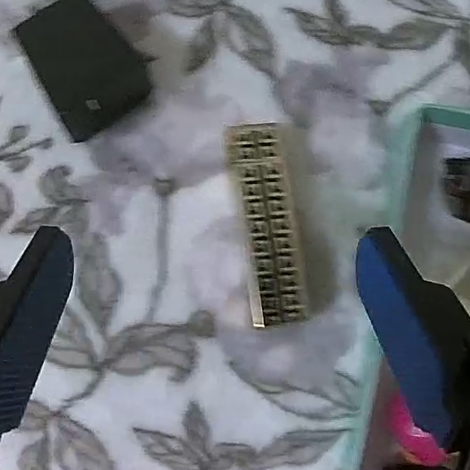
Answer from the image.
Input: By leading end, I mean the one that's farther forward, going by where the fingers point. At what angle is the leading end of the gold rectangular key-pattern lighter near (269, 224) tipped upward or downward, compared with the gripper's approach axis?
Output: 53 deg up
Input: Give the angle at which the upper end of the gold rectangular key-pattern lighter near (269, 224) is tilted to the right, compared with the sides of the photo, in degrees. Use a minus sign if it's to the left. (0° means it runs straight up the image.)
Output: -8
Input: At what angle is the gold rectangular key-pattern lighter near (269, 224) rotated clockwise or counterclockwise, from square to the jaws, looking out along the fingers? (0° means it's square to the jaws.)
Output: 8 deg CCW
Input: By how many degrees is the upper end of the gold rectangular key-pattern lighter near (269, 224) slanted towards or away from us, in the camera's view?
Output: 8 deg away
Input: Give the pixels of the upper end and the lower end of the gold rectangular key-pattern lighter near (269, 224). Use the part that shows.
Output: (255, 122) and (282, 325)
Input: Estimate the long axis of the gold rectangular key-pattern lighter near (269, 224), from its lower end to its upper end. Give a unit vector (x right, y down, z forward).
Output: x=-0.12, y=-0.99, z=0.12
